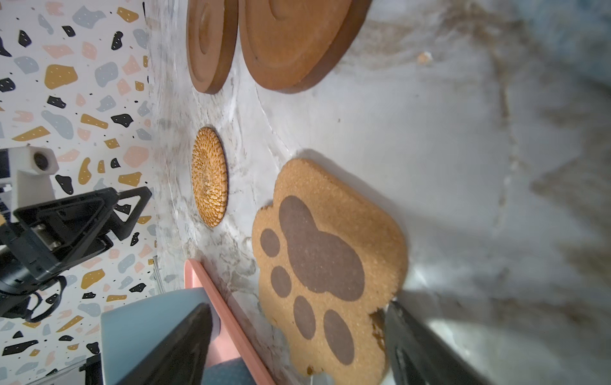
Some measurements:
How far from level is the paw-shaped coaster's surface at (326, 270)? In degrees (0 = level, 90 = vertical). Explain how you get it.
Normal (right, down, forward): [-0.72, 0.10, -0.69]
Up: [-0.73, 0.08, -0.68]
Result: 1 deg.

